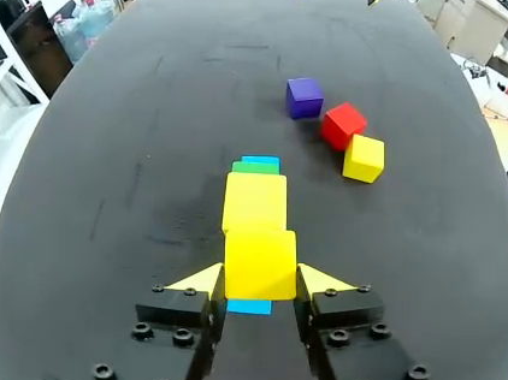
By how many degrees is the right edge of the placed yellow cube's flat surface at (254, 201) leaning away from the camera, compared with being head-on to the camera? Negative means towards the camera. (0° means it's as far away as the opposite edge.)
0
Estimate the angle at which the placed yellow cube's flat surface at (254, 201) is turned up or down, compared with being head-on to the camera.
22° up
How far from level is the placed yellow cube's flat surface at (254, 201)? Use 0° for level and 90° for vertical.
1°
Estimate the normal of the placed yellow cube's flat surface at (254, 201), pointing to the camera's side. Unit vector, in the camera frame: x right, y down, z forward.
x=-0.01, y=-0.41, z=-0.91
